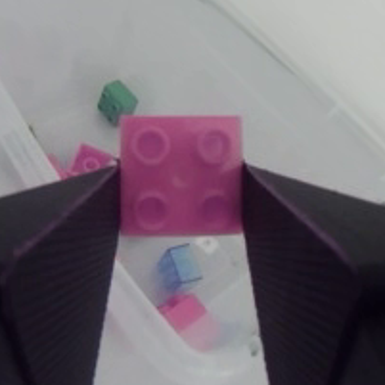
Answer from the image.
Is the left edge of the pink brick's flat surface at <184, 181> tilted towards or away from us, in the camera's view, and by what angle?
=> Towards by 1°
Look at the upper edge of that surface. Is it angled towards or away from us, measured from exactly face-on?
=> Towards
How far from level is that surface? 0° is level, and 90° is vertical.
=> 40°
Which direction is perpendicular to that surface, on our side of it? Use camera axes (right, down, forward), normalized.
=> [0.04, 0.17, -0.98]
